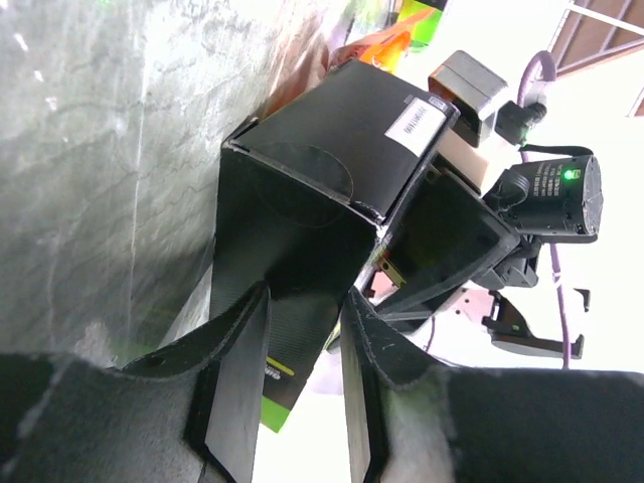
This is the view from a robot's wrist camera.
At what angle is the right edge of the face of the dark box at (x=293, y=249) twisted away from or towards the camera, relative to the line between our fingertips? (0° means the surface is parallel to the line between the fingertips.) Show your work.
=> Normal (right, down, forward): (-0.38, 0.54, -0.75)
Line between the fingertips: (1.00, 0.01, 0.00)
Result: Towards by 22 degrees.
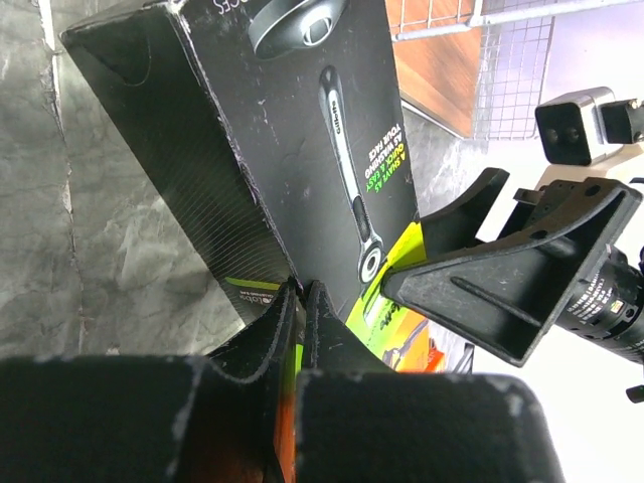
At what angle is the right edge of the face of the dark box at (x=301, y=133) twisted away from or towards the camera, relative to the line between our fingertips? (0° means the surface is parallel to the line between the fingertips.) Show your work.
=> Normal (right, down, forward): (0.78, 0.23, -0.58)
Line between the fingertips: (1.00, 0.01, 0.00)
Result: Away by 52 degrees.
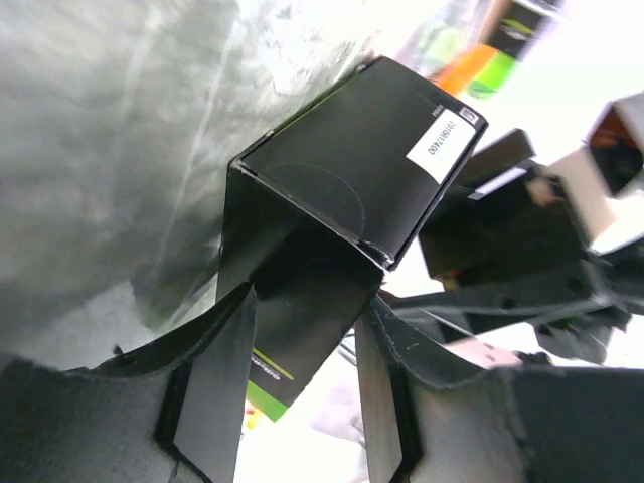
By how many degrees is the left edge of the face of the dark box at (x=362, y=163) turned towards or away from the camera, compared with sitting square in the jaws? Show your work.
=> Normal (right, down, forward): (0.29, -0.54, -0.79)
Line between the fingertips: (1.00, 0.01, 0.00)
Result: Towards by 17 degrees.
